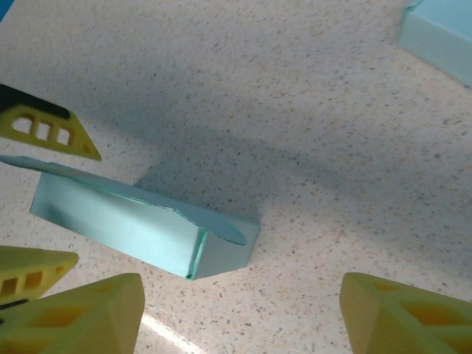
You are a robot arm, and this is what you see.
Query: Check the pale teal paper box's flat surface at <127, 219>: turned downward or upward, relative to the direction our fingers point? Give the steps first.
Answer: Normal (right, down, forward): x=-0.36, y=-0.10, z=-0.93
Fingers: x=0.01, y=-0.43, z=0.90
Result: Up.
